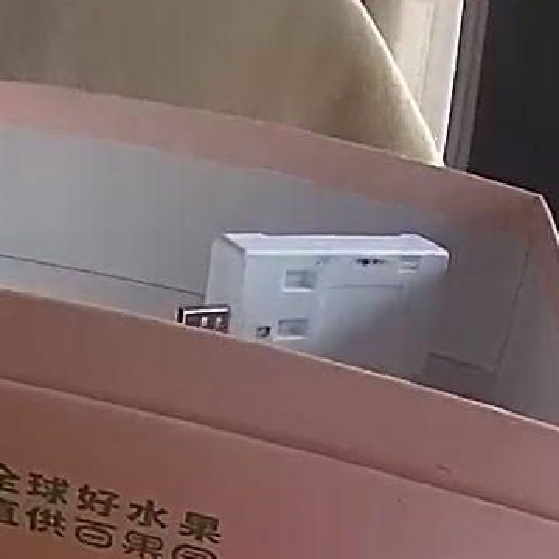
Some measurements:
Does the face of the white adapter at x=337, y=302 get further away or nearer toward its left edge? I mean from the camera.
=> Nearer
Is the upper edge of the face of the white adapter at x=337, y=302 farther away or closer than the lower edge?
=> Closer
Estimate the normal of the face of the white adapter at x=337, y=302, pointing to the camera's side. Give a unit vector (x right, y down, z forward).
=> x=0.53, y=0.33, z=-0.78
